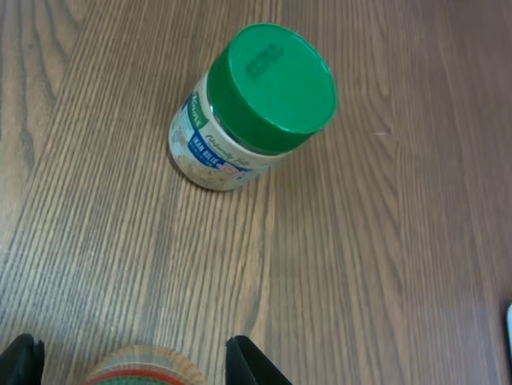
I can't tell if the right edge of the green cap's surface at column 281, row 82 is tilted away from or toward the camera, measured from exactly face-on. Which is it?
Away from the camera.
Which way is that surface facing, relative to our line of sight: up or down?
Up.
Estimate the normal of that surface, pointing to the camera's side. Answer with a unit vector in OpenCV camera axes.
x=0.53, y=-0.35, z=-0.77
